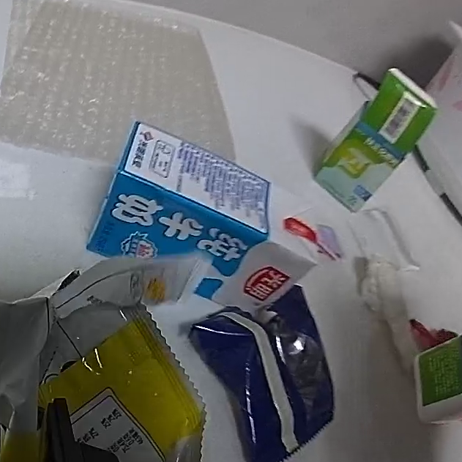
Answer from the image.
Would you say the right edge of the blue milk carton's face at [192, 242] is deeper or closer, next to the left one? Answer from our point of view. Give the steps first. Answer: Normal (right, down, forward): x=-0.07, y=0.72, z=-0.69
Result: closer
